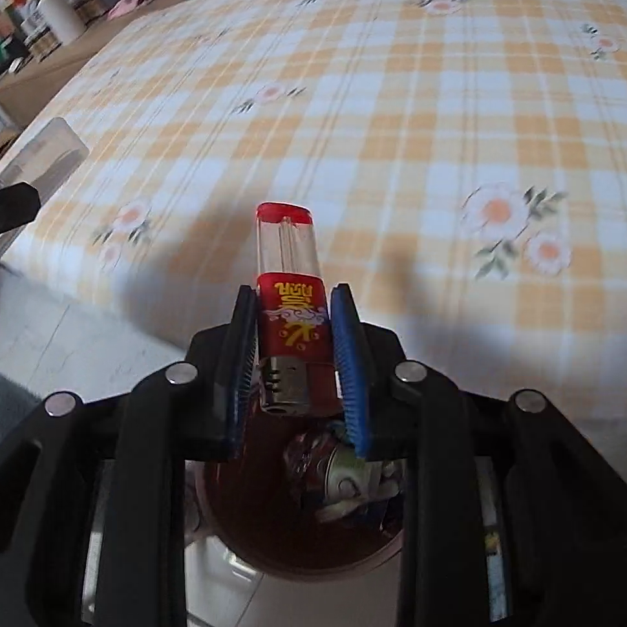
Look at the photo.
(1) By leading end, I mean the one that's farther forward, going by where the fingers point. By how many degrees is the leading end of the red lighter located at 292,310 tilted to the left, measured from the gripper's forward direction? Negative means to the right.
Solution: 5
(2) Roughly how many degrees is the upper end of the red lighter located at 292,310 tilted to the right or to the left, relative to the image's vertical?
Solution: 5° left
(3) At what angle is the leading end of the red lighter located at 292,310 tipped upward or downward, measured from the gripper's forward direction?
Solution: 26° up
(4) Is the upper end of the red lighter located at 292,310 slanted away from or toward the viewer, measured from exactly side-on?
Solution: Away
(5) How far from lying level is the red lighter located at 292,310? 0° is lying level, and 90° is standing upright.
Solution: 6°
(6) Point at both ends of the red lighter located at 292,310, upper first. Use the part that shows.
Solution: 282,200 and 303,418
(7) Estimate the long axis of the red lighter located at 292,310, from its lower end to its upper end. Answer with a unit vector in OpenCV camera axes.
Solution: x=-0.11, y=-0.84, z=0.53
